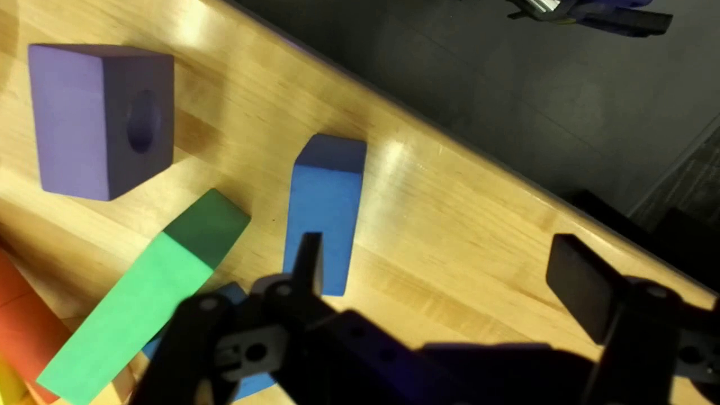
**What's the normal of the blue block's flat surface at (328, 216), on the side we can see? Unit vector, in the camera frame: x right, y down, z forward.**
x=-0.04, y=0.33, z=-0.94

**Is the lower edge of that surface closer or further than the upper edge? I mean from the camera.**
Further.

